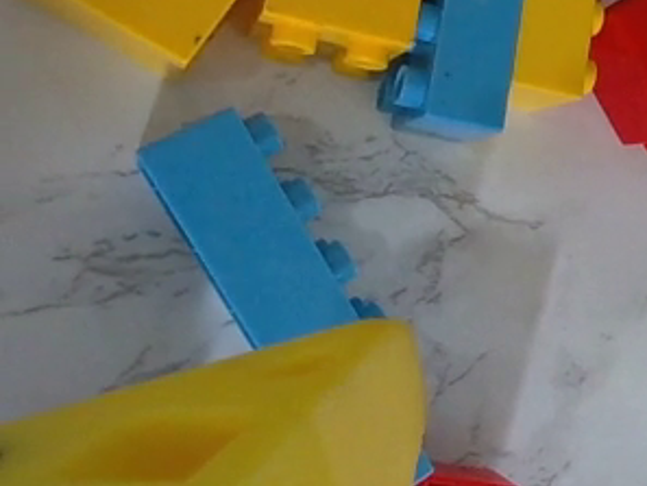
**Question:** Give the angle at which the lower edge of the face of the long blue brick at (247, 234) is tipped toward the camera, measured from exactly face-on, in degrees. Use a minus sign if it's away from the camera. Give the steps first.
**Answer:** Normal (right, down, forward): x=0.17, y=0.04, z=-0.99
Result: -1

